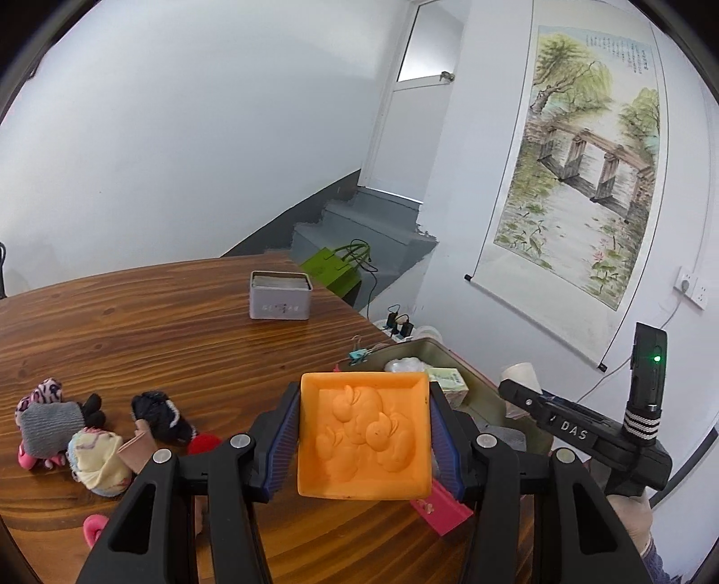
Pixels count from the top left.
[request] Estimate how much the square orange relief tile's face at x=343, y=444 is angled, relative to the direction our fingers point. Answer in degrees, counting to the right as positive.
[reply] -8
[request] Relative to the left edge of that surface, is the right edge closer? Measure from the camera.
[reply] Yes
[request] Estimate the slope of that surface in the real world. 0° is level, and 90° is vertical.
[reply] 49 degrees
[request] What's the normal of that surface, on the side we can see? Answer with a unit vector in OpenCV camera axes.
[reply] x=-0.12, y=-0.35, z=-0.93
